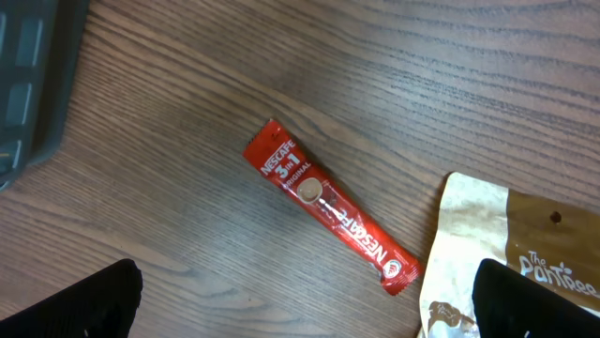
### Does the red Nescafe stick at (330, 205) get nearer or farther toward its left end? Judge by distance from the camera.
nearer

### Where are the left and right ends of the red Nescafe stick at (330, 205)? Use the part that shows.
(254, 136) and (413, 281)

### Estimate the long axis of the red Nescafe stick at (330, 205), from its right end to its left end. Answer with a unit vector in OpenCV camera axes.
[-0.73, -0.67, -0.11]

